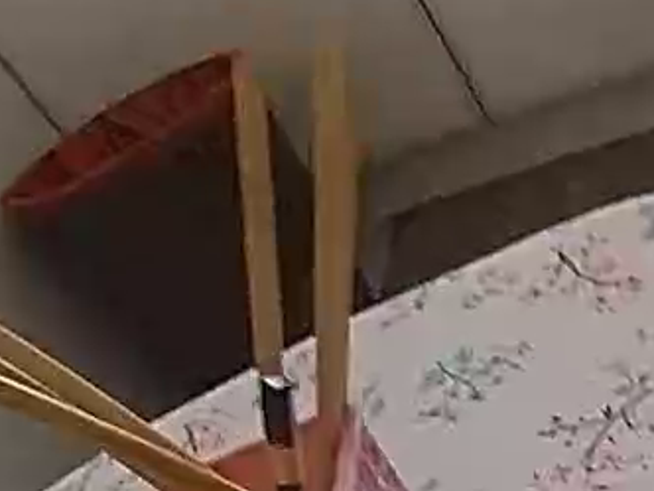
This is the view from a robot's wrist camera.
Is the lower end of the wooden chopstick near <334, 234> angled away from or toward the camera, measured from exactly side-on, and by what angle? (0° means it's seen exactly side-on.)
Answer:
0°.
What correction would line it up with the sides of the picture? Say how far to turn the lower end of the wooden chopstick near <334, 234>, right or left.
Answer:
0°.
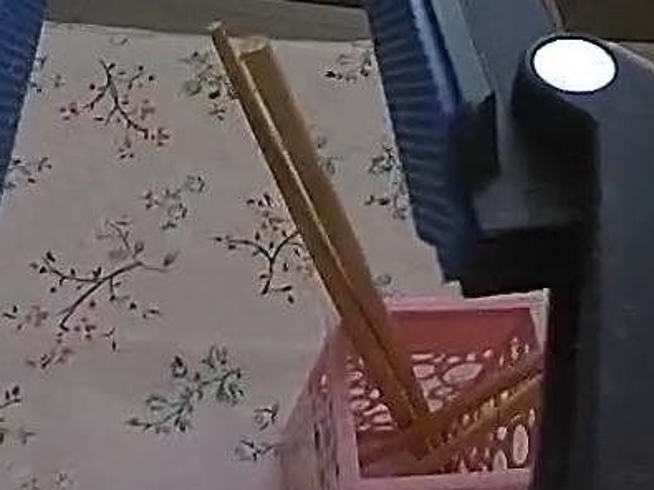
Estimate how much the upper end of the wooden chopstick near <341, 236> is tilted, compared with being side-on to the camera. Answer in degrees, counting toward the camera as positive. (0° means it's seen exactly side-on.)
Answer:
42
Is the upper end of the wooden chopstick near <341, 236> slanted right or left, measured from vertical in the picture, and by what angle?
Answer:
Left by 25°.
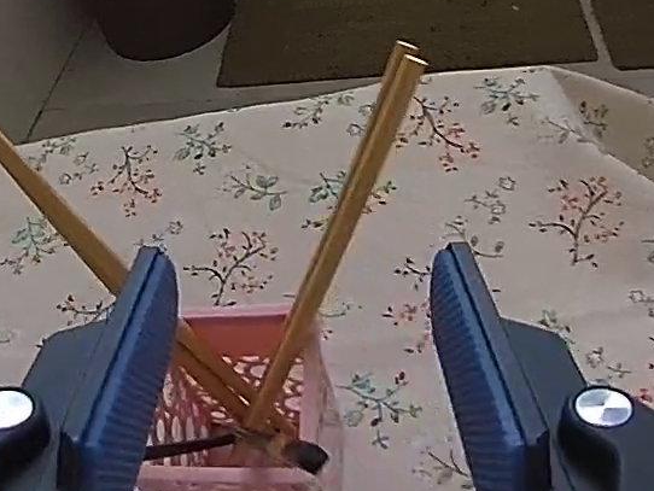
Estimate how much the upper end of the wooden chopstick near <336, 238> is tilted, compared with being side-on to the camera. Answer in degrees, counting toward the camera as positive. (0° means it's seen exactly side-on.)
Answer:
23
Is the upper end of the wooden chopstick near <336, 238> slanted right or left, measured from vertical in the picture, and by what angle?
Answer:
Right by 23°.
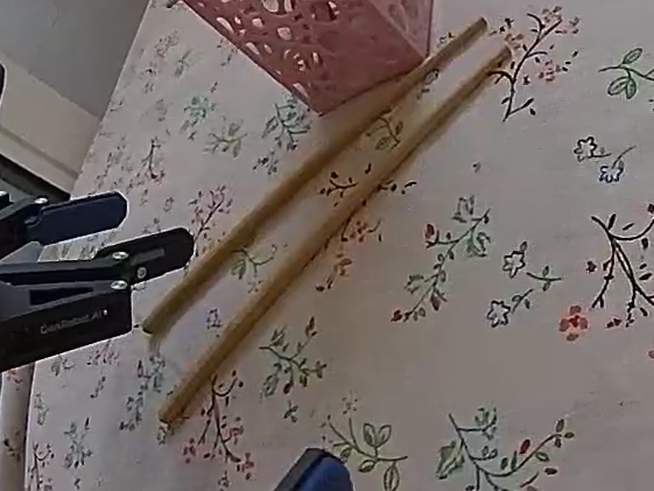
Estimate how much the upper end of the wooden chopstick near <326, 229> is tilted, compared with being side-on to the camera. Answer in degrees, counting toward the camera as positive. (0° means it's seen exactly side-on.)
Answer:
16
